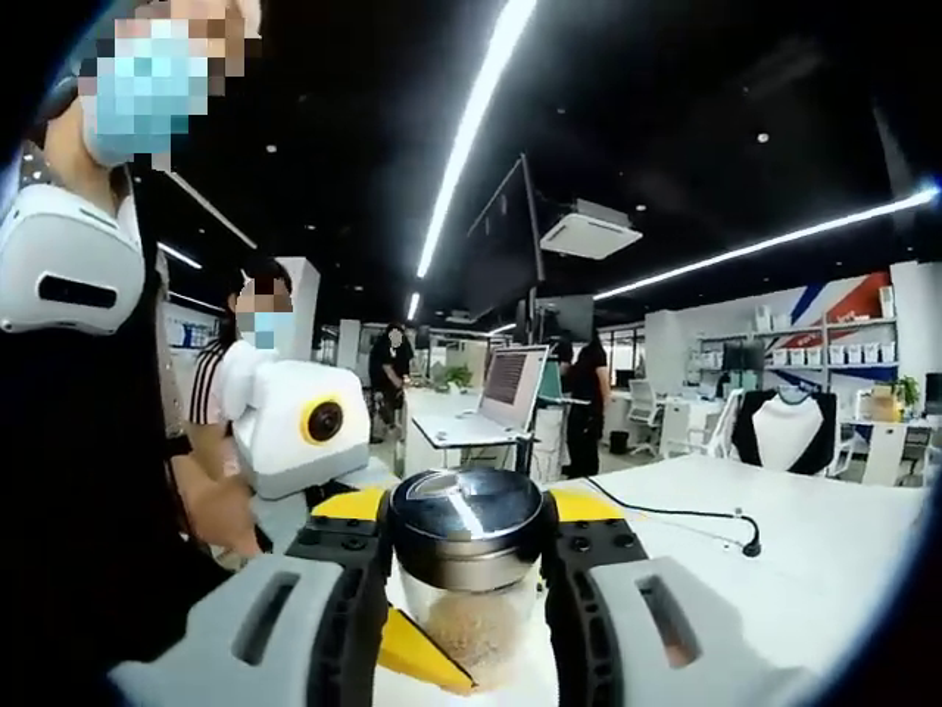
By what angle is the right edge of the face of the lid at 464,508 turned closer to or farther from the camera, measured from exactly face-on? 0°
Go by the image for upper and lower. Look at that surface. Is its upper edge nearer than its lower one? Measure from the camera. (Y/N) N
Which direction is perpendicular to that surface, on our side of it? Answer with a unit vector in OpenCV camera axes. (0.01, -0.99, -0.16)
